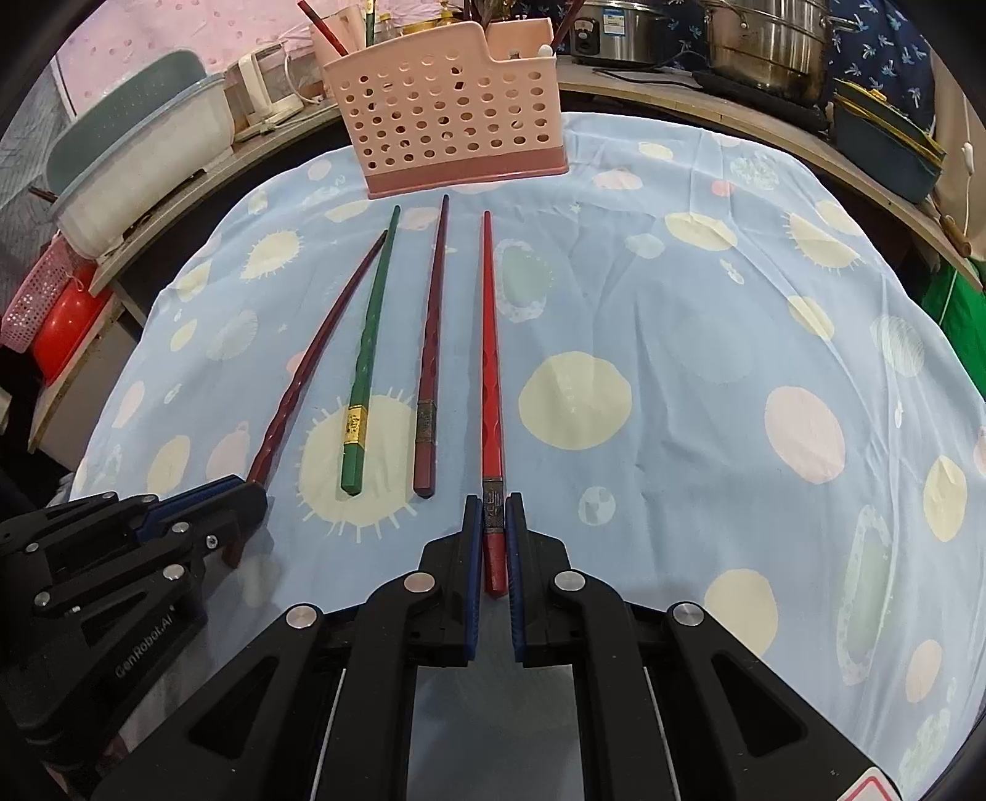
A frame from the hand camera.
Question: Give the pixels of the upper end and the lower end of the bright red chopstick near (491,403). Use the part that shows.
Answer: (486,211) and (496,596)

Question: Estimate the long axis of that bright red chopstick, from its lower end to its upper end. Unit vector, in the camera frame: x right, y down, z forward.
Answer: [-0.02, -0.79, 0.62]

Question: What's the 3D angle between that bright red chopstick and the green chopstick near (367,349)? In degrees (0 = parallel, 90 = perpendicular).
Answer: 5°

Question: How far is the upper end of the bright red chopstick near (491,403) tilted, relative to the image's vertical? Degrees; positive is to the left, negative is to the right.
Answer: 1

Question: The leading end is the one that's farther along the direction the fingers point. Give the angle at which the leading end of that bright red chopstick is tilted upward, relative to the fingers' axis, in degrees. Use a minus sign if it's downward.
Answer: 39

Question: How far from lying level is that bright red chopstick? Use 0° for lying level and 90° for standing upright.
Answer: 4°

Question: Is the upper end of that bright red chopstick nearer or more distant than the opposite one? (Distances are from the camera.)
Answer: More distant

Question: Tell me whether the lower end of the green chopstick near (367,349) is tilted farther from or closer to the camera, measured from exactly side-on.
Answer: Closer

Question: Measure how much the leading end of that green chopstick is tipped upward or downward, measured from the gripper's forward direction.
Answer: 41° up

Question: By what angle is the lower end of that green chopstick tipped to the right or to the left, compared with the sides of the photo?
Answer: 9° left

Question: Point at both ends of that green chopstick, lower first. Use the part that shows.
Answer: (350,495) and (397,205)

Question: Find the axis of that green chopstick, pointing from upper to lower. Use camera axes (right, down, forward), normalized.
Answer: [0.10, 0.80, -0.59]

